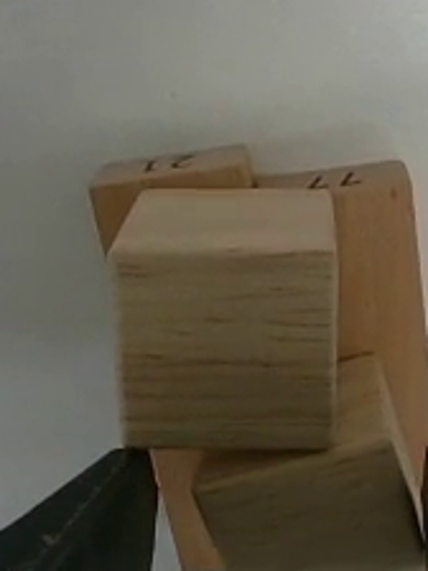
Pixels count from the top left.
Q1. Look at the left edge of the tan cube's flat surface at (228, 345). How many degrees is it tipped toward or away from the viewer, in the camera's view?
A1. 5 deg away

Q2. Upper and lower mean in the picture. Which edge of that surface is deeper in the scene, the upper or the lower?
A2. Lower

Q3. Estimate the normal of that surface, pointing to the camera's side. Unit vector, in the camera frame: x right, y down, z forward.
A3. [-0.10, 0.28, -0.95]

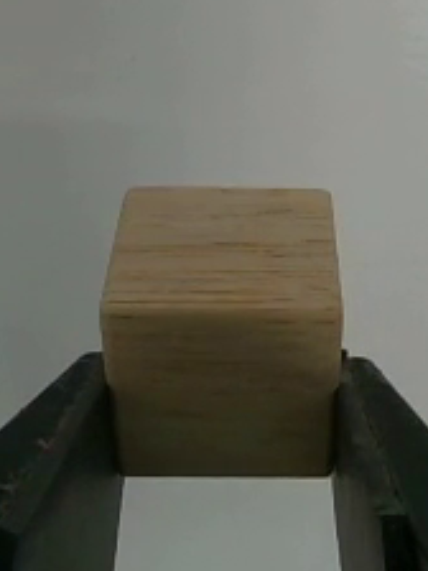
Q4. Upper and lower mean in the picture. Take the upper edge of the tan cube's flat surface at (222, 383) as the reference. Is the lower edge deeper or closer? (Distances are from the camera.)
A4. Deeper

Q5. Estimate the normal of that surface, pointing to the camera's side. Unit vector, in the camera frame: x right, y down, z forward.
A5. [-0.08, 0.54, -0.84]

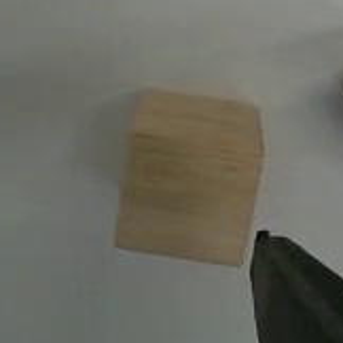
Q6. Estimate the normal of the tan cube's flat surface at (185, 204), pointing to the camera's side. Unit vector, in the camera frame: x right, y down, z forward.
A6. [-0.06, 0.37, -0.93]

